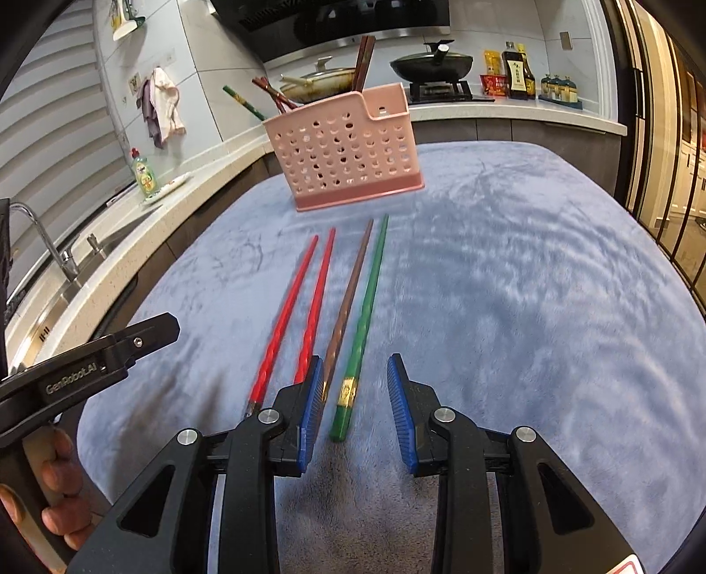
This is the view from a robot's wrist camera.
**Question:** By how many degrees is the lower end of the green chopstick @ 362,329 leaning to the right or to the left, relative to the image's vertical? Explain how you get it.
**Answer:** Ends: lower 336,441; upper 386,215
Result: to the left by 12°

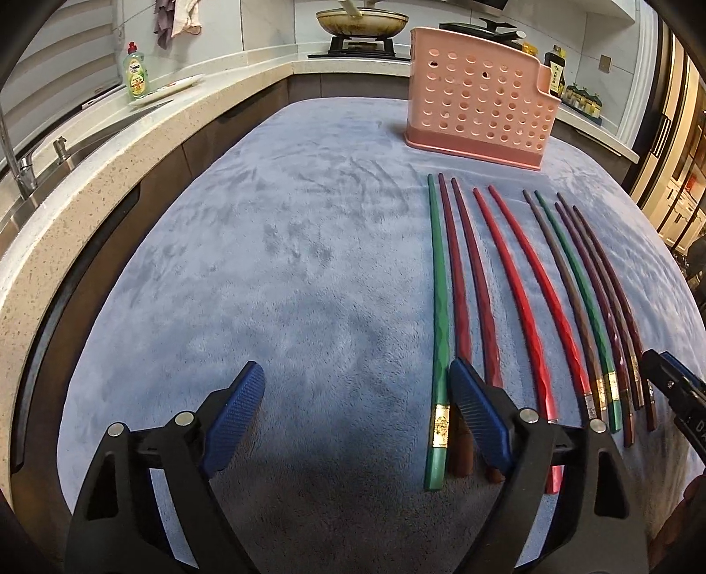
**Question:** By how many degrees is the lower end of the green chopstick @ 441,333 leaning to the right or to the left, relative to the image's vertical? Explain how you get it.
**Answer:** Ends: lower 432,490; upper 430,174
Result: 0°

